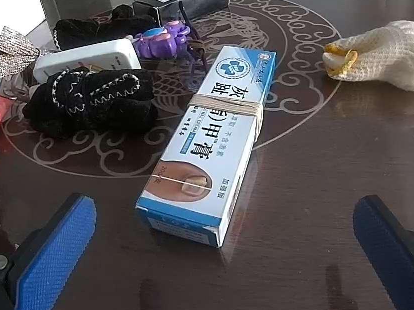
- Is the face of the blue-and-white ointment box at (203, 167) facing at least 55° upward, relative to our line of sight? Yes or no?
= no
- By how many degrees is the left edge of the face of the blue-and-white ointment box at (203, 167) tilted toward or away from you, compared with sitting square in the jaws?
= away from me by 2°
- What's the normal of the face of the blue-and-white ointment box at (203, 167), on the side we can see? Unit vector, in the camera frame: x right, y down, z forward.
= x=-0.08, y=-0.58, z=-0.81
